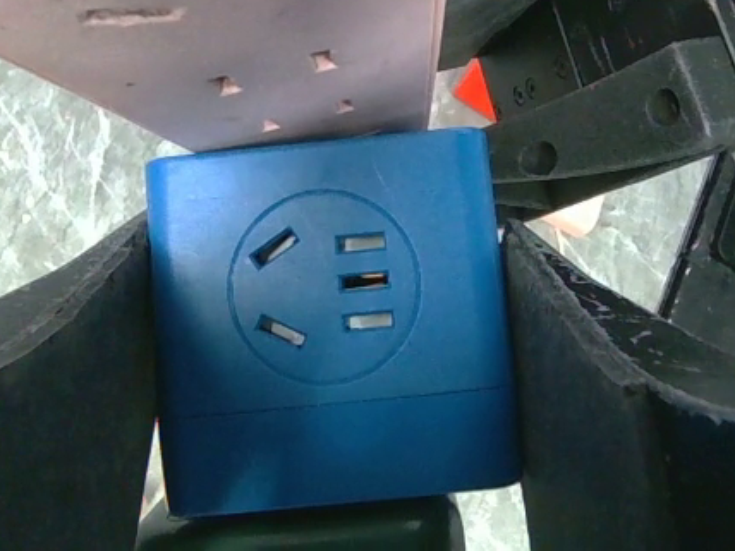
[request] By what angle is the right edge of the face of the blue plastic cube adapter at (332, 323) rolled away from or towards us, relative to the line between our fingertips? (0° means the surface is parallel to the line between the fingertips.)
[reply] 1° towards
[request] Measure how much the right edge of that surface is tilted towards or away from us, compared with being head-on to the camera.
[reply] 4° towards
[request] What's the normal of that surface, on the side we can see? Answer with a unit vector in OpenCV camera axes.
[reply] (-0.02, -0.03, -1.00)
